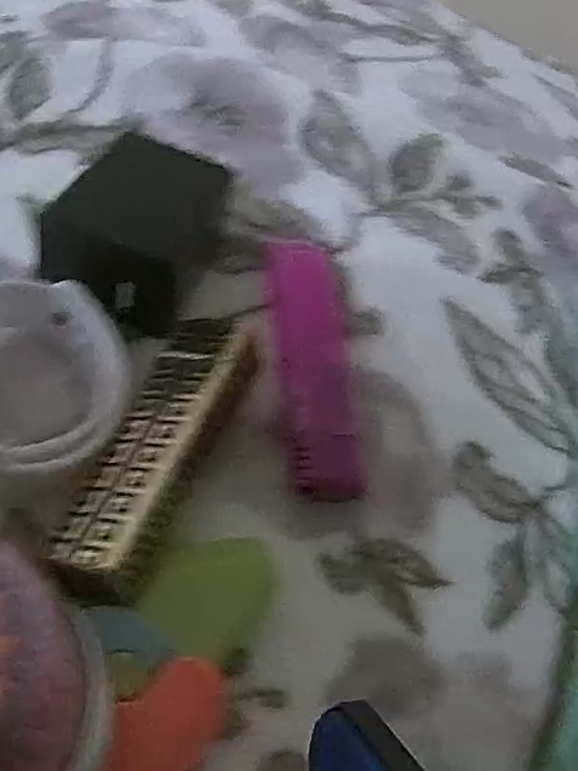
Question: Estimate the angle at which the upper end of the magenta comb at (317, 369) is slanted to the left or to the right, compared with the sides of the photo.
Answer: To the left by 8 degrees

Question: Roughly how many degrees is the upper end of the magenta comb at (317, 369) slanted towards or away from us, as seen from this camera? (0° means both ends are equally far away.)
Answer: Away from us by 35 degrees

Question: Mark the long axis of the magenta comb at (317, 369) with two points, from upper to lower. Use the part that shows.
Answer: (295, 237) and (332, 501)

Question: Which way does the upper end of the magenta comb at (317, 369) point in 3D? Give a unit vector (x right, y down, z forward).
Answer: (-0.08, -0.83, 0.55)

